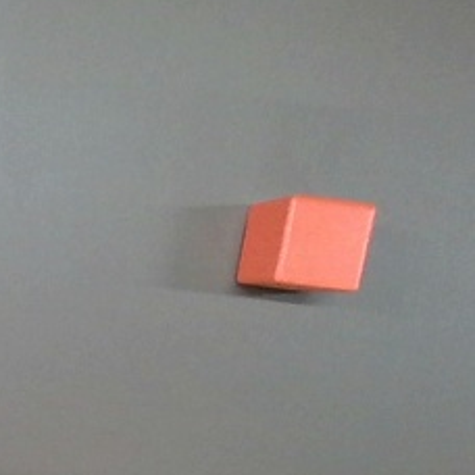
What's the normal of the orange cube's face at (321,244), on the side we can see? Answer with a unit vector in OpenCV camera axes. x=0.44, y=-0.05, z=-0.90
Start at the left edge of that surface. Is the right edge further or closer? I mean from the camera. further
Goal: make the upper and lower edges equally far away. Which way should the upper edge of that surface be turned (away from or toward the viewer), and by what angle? turn it 2 deg toward the viewer
